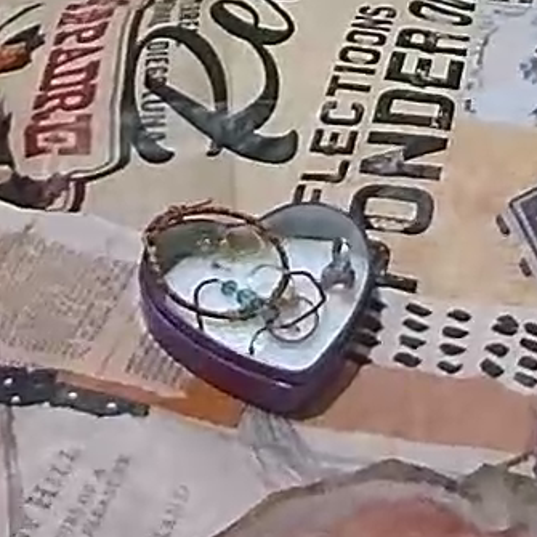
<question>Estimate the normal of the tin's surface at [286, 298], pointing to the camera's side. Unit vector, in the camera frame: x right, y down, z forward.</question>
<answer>[-0.10, -0.63, -0.77]</answer>
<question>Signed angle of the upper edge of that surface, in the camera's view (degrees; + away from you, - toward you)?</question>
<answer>38</answer>
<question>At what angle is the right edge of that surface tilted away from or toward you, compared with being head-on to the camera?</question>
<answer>Toward by 6°</answer>
